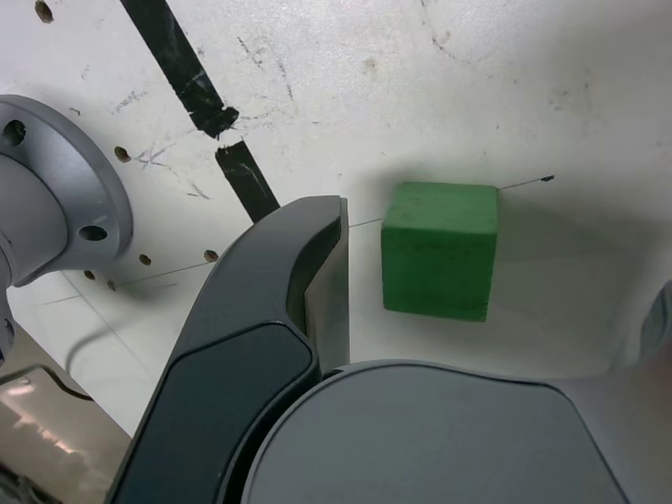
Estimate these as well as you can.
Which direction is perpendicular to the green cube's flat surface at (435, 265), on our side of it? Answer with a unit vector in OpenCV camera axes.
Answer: (-0.31, 0.51, -0.80)
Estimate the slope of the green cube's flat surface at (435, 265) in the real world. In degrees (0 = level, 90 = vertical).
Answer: 3°
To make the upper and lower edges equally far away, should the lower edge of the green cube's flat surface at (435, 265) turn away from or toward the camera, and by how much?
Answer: Turn it 33° toward the camera
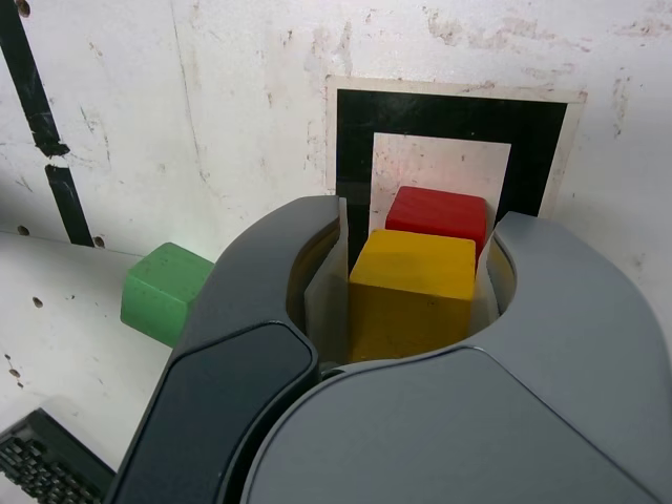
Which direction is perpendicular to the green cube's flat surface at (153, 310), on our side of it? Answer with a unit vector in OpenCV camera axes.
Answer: (-0.26, 0.43, -0.86)
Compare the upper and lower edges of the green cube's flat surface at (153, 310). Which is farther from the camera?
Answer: The lower edge
